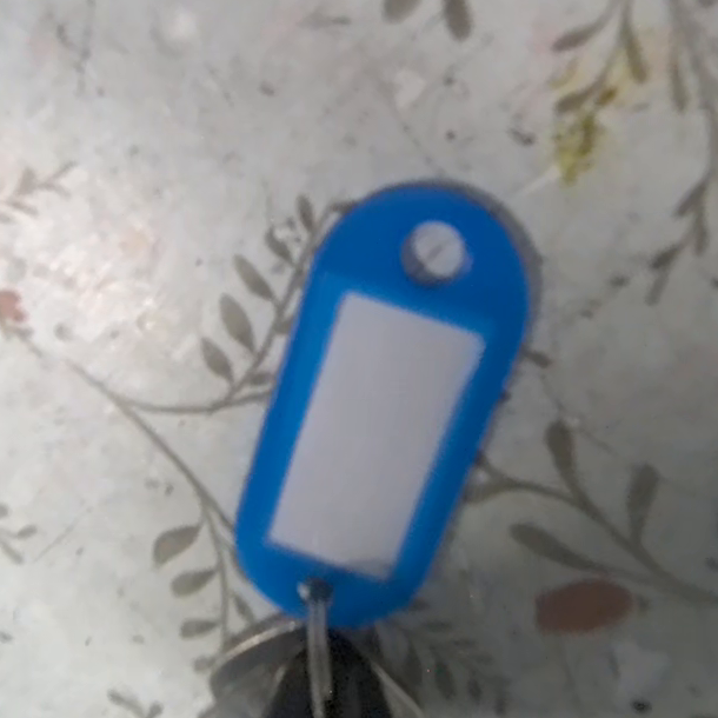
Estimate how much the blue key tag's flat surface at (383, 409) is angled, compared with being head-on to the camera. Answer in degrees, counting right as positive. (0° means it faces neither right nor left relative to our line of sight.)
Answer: -1
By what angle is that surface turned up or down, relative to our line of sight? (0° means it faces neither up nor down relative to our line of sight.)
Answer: 29° down
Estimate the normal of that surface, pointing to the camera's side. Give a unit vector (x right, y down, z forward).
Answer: (-0.05, 0.43, -0.90)
